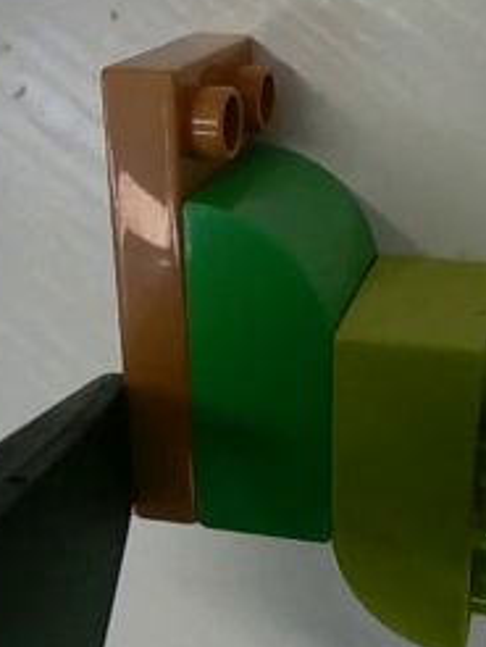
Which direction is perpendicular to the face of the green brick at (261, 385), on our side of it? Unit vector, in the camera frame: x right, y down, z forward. (-0.31, 0.37, -0.87)
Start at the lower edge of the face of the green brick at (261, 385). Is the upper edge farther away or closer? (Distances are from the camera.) closer
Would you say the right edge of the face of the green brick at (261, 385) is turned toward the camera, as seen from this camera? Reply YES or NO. YES
